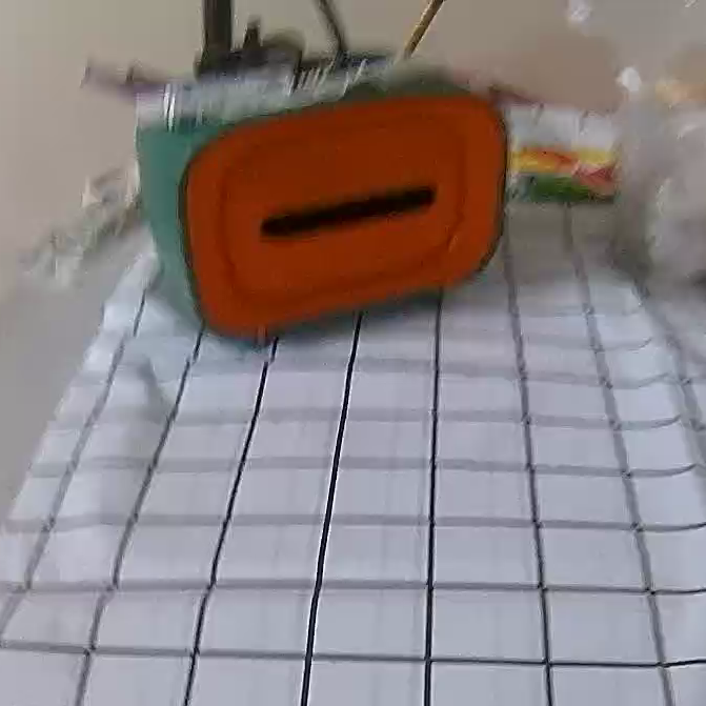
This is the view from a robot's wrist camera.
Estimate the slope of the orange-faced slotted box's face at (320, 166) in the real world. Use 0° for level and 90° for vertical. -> 87°
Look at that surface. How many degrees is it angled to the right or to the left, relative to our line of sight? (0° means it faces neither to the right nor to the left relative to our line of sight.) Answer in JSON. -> {"direction": "right", "degrees": 20}
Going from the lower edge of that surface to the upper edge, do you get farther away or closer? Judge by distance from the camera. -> closer
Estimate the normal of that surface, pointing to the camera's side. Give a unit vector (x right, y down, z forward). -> [0.38, 0.46, -0.81]
